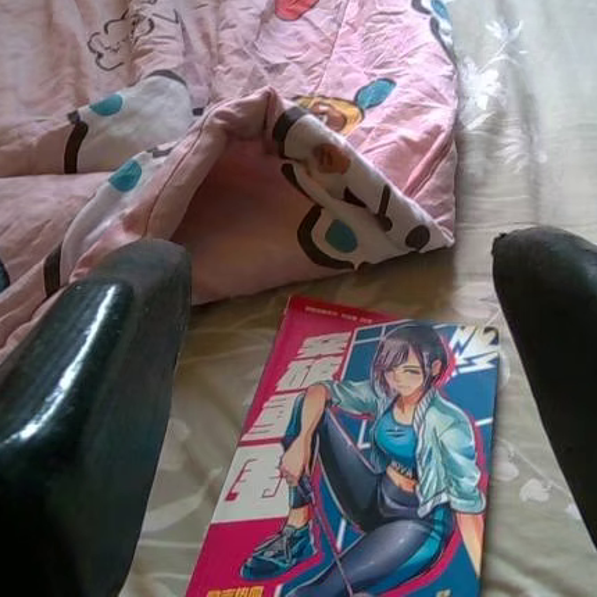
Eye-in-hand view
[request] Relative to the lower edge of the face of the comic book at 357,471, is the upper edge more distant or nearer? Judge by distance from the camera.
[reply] More distant.
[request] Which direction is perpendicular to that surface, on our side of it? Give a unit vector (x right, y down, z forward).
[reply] (-0.12, -0.57, -0.82)
